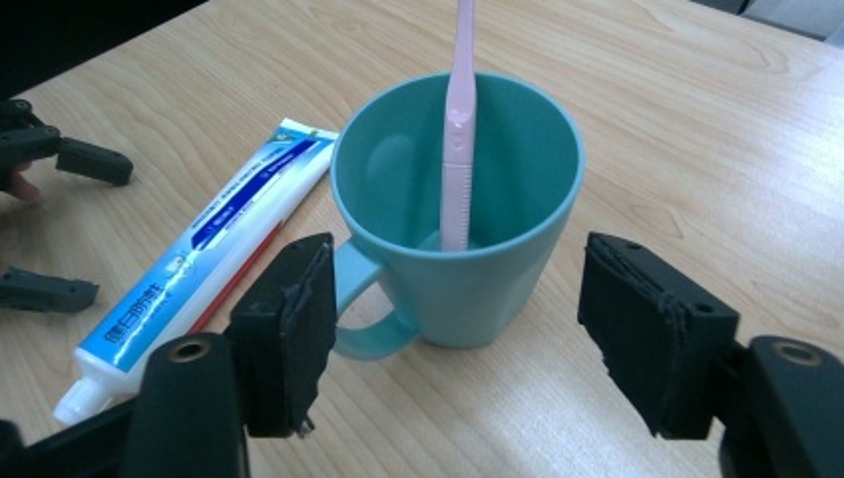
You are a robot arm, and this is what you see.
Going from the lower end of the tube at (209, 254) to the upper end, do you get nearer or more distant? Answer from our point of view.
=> more distant
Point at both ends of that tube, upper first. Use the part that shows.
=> (325, 125) and (60, 421)
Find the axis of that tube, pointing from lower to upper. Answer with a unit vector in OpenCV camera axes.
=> [0.40, -0.73, 0.55]
